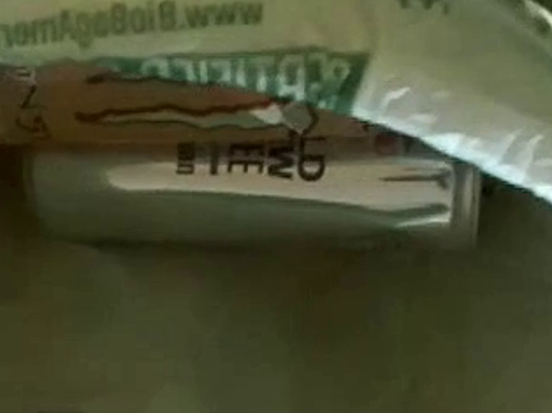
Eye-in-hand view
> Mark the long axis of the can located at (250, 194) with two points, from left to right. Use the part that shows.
(25, 198) and (479, 189)
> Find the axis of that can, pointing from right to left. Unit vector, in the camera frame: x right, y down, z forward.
x=-0.97, y=0.01, z=0.23
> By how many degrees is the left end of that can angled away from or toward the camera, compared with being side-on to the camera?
15° away.
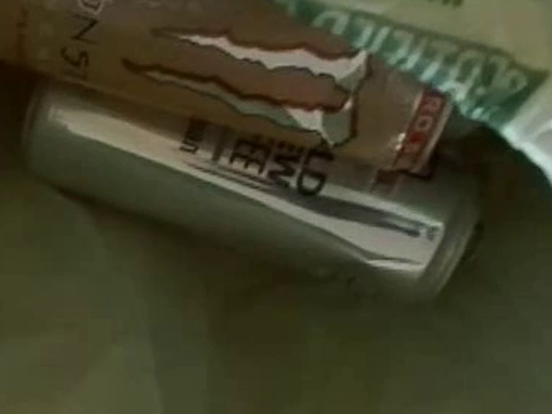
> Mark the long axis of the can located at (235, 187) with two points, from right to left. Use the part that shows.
(463, 257) and (24, 123)
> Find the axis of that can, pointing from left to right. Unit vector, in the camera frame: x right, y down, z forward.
x=0.95, y=0.32, z=0.02
